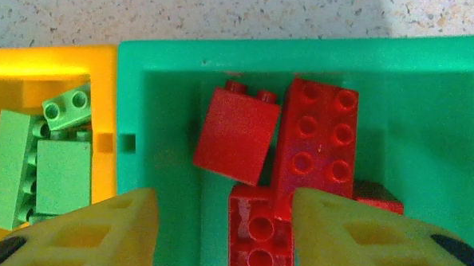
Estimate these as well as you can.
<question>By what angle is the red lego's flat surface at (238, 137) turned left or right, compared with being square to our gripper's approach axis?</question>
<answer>12° left</answer>
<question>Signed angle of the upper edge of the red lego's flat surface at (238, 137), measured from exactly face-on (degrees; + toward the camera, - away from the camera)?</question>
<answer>10</answer>
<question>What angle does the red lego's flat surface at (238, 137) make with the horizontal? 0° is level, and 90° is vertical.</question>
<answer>2°</answer>
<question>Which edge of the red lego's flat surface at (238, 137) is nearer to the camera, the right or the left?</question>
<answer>Right</answer>
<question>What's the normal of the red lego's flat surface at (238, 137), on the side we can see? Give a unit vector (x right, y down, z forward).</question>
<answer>(-0.14, 0.16, -0.98)</answer>
